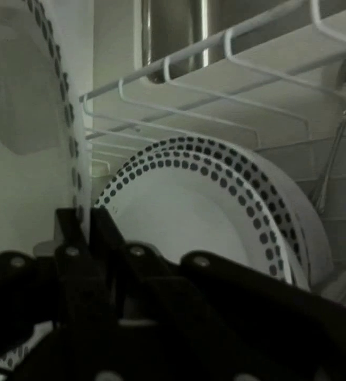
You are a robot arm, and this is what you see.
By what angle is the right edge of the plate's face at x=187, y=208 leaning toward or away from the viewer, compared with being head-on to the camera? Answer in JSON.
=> {"direction": "toward", "degrees": 38}
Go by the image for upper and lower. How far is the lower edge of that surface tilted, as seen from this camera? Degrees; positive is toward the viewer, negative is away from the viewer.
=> 4
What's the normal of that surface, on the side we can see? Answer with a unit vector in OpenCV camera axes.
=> x=-0.65, y=-0.08, z=-0.76
